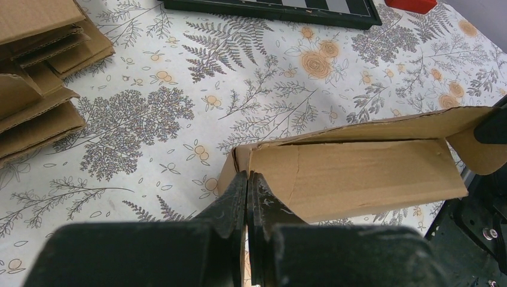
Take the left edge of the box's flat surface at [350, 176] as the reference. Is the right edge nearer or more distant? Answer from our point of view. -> More distant.
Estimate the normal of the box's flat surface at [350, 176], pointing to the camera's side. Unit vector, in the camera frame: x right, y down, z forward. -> [0.26, -0.19, -0.95]
